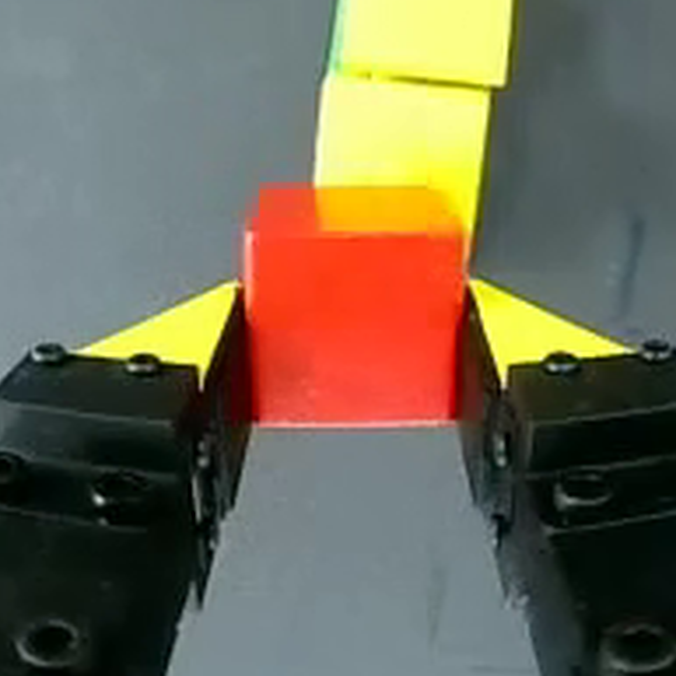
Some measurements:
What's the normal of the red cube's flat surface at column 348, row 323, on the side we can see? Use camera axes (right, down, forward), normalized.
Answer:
[-0.02, 0.39, -0.92]
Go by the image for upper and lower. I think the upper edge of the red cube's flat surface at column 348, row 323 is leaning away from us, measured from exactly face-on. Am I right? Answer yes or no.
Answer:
No.
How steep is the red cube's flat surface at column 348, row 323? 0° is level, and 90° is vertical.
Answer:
13°.
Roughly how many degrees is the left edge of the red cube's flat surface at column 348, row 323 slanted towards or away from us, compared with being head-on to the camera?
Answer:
0°.
